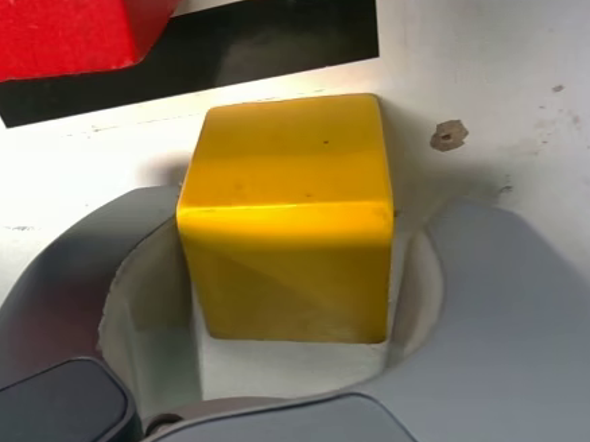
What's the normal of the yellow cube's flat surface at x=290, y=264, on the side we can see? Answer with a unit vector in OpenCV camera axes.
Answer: (-0.06, 0.62, -0.78)
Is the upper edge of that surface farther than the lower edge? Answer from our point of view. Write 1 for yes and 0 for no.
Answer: 0
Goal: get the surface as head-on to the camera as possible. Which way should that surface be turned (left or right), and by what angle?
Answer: turn it 6° right
